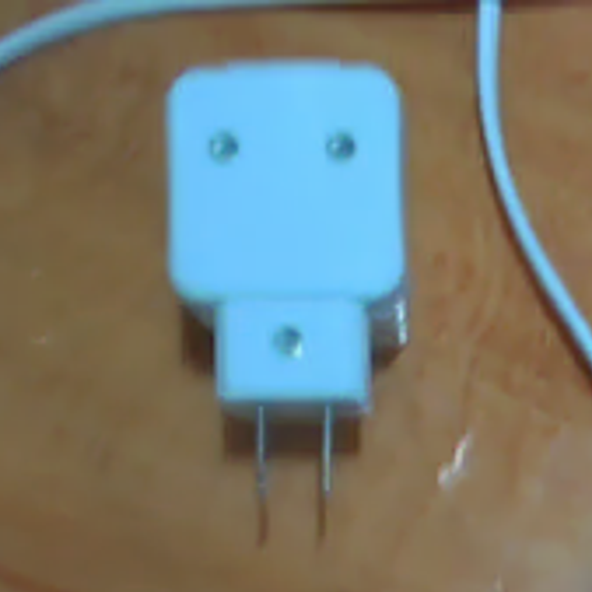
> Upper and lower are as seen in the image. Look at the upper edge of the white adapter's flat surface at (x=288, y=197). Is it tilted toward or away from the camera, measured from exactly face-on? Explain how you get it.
Normal (right, down, forward): [-0.14, -0.30, -0.94]
Result: Away
